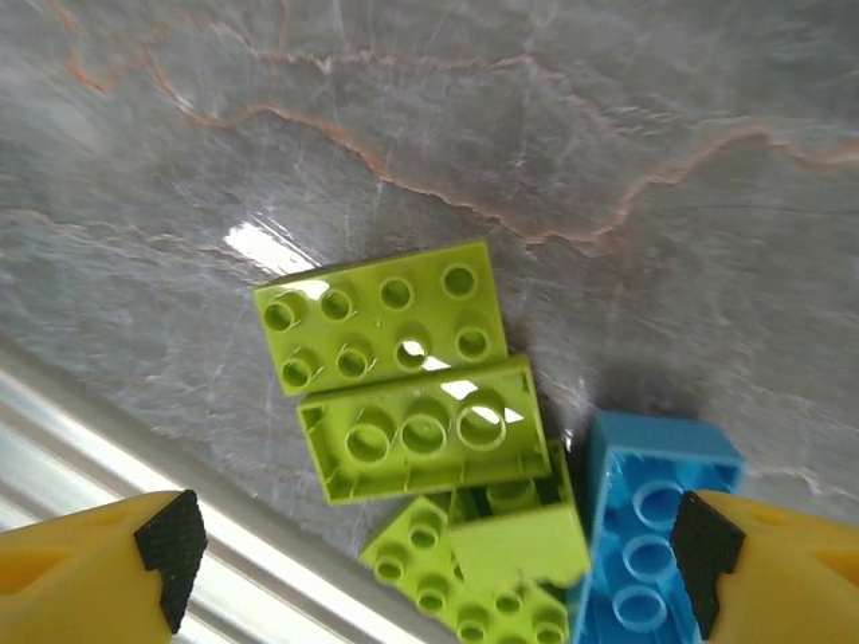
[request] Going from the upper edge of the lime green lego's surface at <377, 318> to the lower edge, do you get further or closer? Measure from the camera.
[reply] Further
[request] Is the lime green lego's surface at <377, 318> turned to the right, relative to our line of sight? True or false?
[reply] False
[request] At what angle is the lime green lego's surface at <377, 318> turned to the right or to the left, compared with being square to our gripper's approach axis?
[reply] 6° left
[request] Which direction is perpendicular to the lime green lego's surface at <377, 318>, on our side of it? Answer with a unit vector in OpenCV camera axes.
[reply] [-0.11, 0.30, -0.95]
